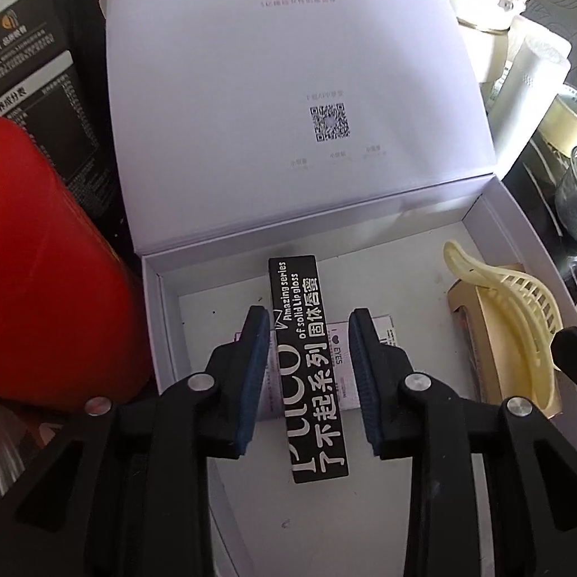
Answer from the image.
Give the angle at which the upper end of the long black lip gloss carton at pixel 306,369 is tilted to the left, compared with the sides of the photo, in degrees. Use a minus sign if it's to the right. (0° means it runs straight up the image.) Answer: 8
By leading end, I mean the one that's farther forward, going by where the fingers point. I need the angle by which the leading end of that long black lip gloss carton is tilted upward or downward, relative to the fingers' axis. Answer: up by 44 degrees
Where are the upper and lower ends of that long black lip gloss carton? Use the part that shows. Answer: 290,256 and 323,480
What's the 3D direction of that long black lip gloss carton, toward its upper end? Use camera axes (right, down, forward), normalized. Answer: [-0.12, -0.93, 0.36]
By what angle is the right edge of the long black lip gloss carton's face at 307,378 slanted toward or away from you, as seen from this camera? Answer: away by 4 degrees
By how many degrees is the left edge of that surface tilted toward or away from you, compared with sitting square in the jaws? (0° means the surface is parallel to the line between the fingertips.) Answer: toward by 2 degrees
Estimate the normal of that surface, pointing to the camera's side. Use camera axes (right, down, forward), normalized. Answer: [0.01, -0.36, -0.93]
